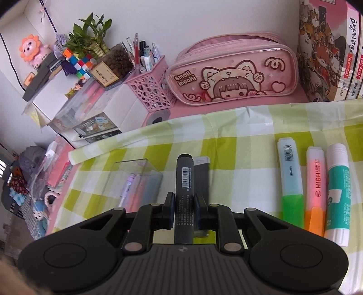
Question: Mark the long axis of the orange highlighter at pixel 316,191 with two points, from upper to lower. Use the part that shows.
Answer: 313,146 and 312,235

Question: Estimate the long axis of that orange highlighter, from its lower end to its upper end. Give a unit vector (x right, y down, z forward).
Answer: (0.34, -0.80, 0.49)

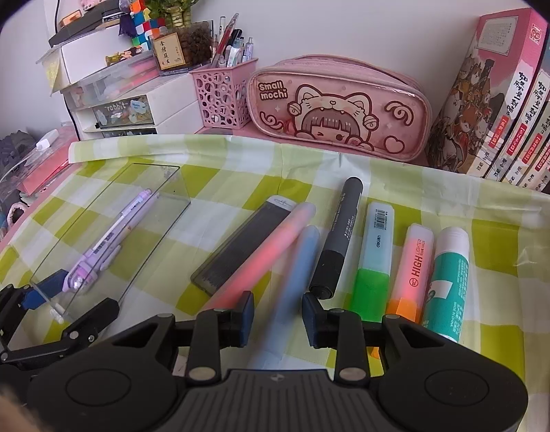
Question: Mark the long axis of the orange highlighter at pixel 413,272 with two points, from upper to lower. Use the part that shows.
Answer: 421,224 and 401,319

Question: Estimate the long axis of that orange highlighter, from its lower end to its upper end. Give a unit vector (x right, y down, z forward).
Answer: (0.49, -0.63, 0.60)

